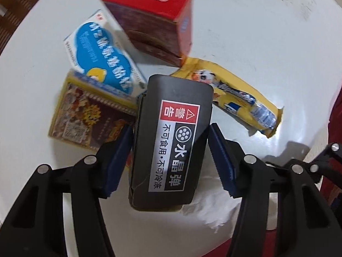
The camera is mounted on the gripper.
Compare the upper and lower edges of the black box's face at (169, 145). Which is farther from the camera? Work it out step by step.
Normal (right, down, forward): (0.28, 0.24, -0.93)
Result: lower
